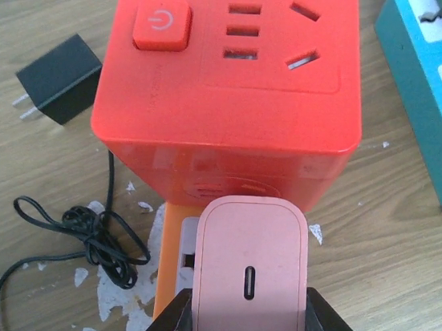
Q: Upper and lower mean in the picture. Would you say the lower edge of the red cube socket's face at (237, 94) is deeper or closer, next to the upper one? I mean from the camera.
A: closer
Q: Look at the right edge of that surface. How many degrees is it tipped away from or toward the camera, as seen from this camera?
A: toward by 1 degree
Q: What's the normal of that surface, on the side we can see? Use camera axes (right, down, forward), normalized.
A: [-0.06, -0.35, -0.93]
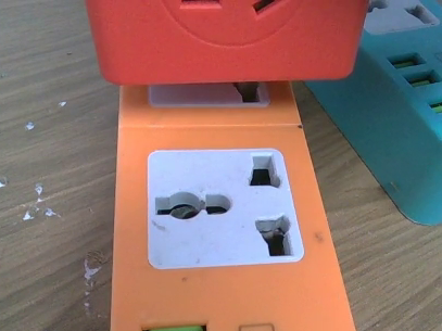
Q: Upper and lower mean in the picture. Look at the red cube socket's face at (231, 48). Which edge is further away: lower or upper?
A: lower
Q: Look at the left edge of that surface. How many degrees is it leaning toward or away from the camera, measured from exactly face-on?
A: toward by 4 degrees
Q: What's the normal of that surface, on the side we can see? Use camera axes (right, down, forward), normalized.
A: [0.05, 0.63, -0.78]
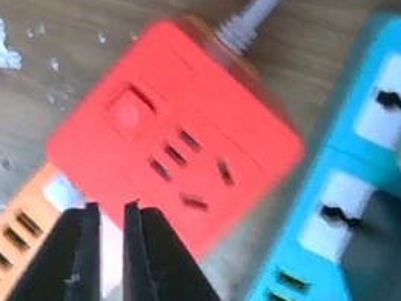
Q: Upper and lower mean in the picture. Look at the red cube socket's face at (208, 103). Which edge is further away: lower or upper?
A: lower
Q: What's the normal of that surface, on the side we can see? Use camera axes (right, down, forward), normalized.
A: [-0.06, 0.23, -0.97]
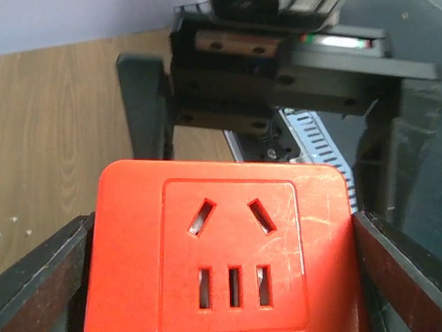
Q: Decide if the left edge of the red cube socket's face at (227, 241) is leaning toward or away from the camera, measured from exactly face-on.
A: toward
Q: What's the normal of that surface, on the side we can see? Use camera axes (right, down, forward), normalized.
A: [0.17, -0.30, -0.94]
